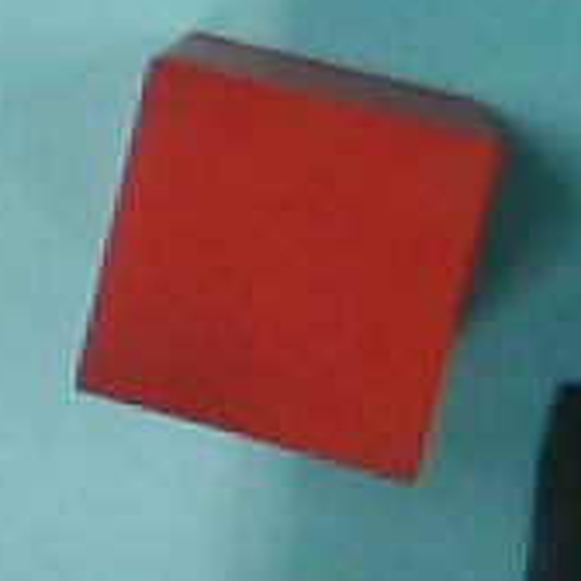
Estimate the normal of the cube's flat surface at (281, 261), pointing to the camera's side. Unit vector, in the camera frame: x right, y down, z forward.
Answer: x=-0.02, y=0.21, z=-0.98
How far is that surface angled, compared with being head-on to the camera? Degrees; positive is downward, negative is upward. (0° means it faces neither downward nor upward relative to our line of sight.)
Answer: 11
